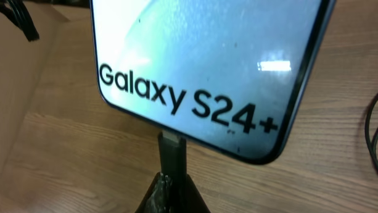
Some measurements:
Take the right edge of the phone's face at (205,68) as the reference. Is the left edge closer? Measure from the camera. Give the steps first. Normal (right, down, forward): x=-0.46, y=0.26, z=-0.85
Result: no
